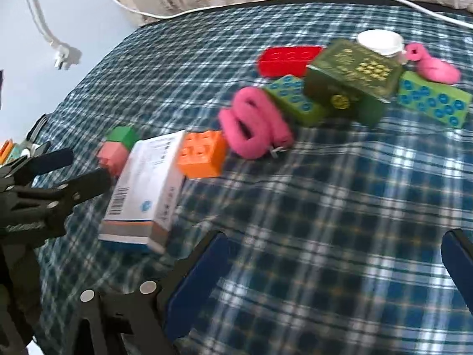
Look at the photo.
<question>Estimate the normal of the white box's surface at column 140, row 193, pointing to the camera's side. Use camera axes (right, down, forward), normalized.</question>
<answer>[-0.39, -0.56, -0.73]</answer>
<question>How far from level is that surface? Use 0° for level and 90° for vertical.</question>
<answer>2 deg</answer>
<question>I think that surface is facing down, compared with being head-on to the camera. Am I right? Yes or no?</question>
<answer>no</answer>
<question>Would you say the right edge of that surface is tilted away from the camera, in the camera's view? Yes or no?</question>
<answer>no</answer>
